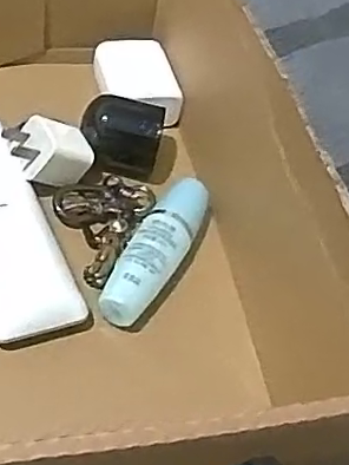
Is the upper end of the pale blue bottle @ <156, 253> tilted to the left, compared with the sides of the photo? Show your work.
Ends: upper <202, 182>; lower <108, 323>
Result: No

